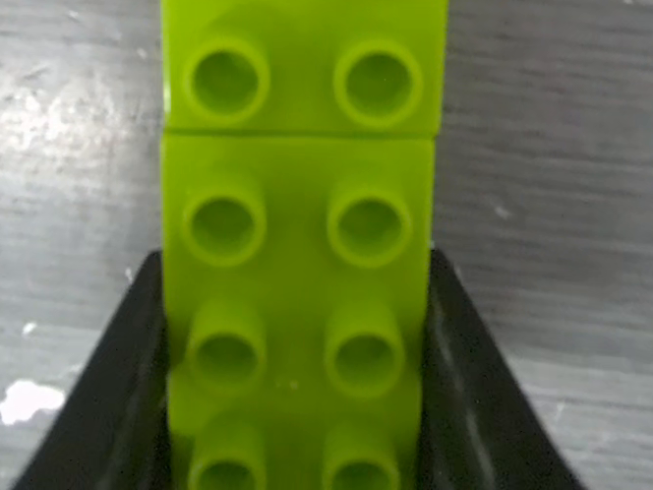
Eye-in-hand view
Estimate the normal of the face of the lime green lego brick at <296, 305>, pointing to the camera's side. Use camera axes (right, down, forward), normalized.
x=0.04, y=0.55, z=-0.83

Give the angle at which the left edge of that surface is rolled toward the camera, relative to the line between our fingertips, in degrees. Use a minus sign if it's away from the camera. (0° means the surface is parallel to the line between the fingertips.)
1

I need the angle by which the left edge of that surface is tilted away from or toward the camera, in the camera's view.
0°.

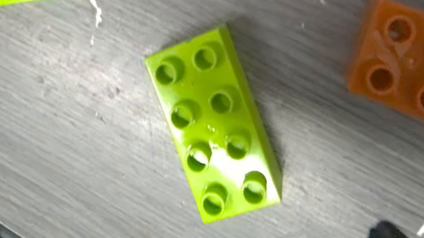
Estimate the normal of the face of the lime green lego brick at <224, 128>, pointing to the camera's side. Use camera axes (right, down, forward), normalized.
x=-0.15, y=0.34, z=-0.93

